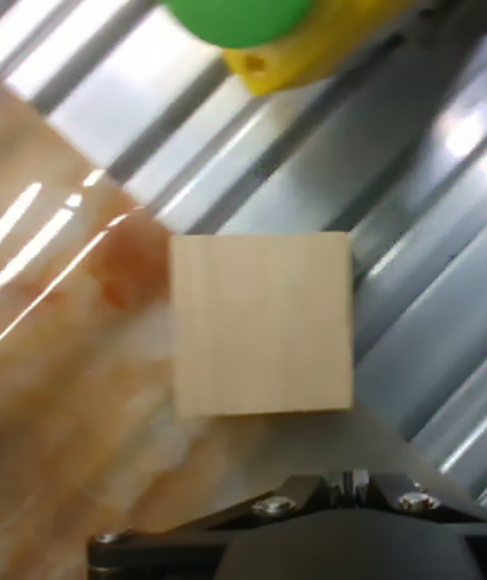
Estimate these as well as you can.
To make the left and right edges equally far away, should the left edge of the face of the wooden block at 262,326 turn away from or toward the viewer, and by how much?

turn it toward the viewer by 2°

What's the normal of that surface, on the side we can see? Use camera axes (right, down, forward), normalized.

x=-0.07, y=-0.01, z=-1.00

